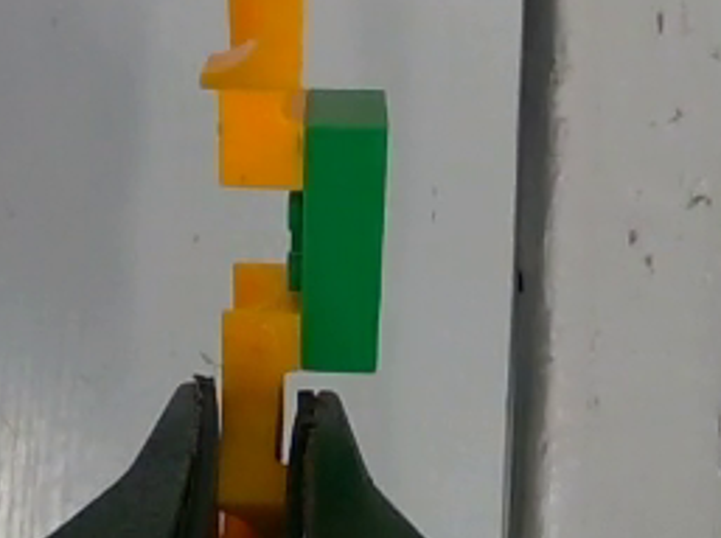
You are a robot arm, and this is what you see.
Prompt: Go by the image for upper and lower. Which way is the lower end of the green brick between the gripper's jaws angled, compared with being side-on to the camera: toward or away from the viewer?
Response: away

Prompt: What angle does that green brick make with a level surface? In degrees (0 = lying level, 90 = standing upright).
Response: 23 deg

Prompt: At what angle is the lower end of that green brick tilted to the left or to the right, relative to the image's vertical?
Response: left by 3 deg

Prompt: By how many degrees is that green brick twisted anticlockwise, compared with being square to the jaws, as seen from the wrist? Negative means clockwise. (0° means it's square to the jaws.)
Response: -1

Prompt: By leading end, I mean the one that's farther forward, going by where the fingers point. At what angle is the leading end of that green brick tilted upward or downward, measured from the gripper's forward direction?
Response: up by 67 deg

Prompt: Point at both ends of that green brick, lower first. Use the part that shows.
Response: (x=334, y=371) and (x=347, y=89)

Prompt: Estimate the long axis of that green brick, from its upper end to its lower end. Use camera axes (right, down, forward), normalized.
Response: (-0.05, 0.89, 0.45)

